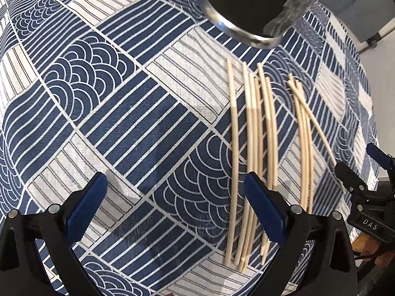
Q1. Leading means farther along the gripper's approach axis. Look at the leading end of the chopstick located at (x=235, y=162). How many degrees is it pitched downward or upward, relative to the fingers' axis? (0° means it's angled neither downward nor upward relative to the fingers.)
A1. 64° up

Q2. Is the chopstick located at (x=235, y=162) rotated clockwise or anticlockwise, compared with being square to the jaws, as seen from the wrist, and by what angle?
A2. 1° clockwise

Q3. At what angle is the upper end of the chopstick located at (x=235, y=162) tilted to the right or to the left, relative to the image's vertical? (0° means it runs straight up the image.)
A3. 1° right

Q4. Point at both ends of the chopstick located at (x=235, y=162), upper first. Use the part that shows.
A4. (x=228, y=58) and (x=226, y=265)

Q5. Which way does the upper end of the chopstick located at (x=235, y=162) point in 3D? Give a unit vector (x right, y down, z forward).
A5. (0.00, -1.00, 0.05)

